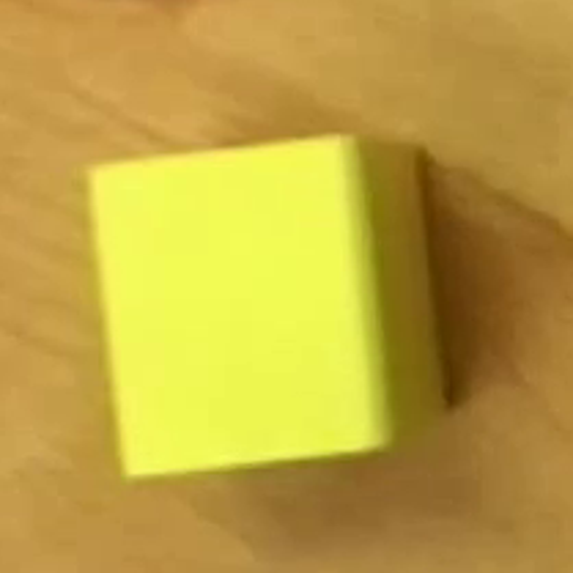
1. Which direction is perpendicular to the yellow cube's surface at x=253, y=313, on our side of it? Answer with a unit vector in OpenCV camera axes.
[-0.47, 0.08, -0.88]
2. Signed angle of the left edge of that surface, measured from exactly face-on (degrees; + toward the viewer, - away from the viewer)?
-29
